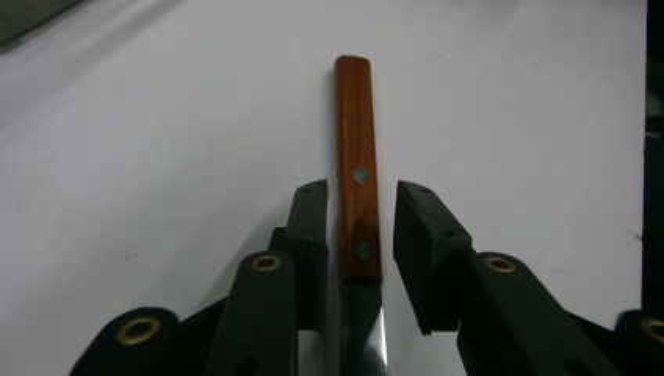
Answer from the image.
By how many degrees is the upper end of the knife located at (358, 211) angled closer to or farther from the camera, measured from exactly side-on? farther from the camera by 28°
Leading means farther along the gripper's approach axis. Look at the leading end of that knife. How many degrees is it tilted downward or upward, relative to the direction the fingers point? upward by 46°
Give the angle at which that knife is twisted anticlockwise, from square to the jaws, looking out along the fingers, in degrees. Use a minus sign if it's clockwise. 1
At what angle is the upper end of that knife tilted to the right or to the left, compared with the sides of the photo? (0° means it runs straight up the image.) to the left by 3°
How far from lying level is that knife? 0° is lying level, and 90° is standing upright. 1°
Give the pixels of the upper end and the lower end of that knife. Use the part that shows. (351, 56) and (366, 375)
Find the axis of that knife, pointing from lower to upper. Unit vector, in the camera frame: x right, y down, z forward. (-0.01, -0.89, 0.45)
